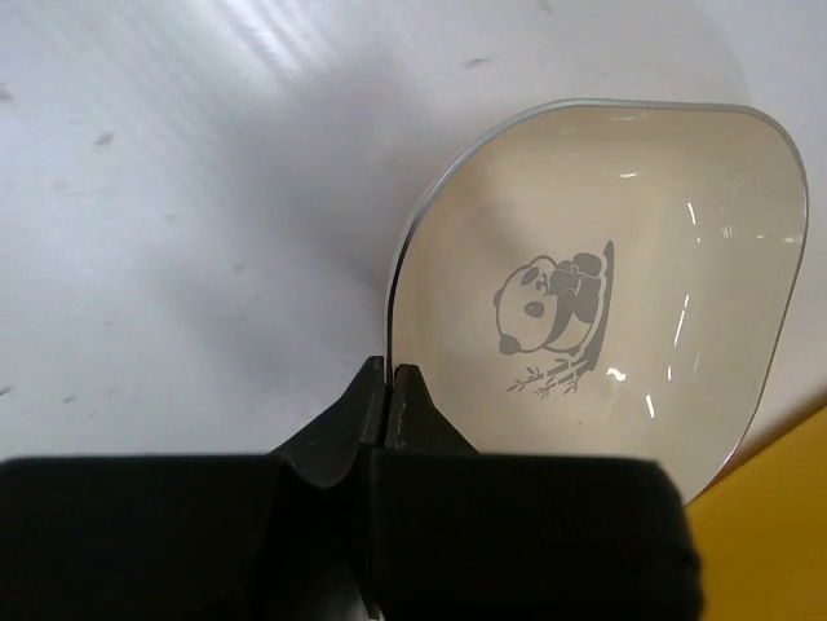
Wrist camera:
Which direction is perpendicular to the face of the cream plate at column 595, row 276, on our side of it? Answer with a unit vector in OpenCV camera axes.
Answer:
(0.22, 0.32, -0.92)
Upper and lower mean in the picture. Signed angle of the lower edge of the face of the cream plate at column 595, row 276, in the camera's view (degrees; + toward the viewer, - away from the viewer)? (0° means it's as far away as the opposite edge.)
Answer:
-18
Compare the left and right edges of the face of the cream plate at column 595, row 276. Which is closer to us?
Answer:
Left
